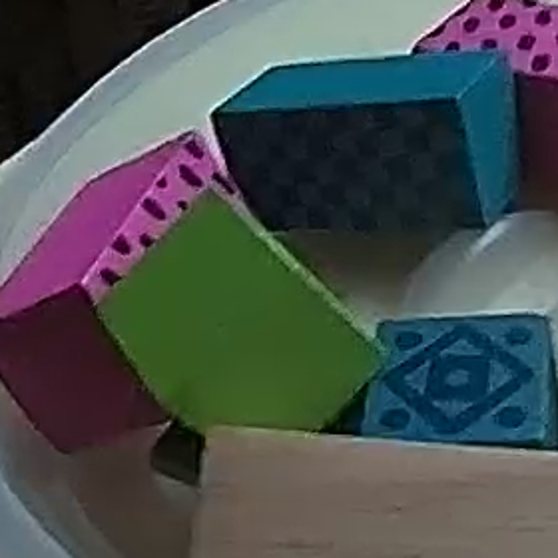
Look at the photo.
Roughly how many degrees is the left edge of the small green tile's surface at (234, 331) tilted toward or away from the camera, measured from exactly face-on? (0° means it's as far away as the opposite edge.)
5 degrees away
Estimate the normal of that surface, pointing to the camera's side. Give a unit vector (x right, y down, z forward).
(-0.05, 0.02, -1.00)
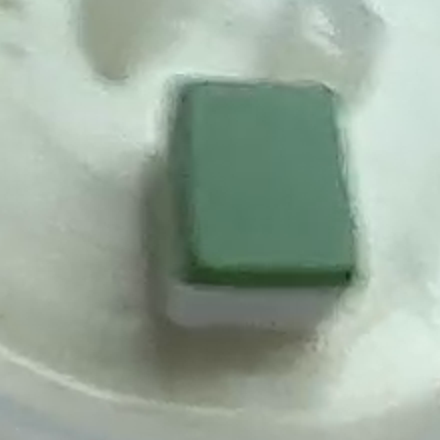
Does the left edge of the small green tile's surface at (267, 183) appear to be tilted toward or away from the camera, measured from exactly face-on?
Toward
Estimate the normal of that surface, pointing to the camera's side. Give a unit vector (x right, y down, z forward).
(0.17, -0.46, -0.87)
